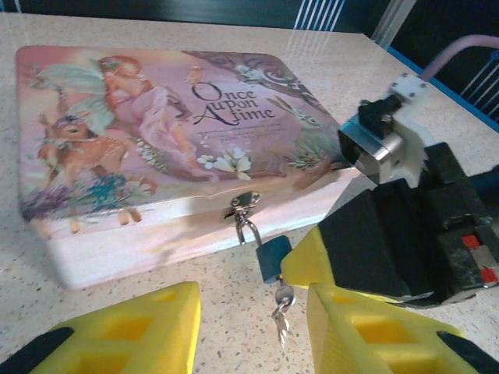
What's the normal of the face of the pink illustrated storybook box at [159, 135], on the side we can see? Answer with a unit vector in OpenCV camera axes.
(0.25, -0.65, -0.72)
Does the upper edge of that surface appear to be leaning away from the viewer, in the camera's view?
yes
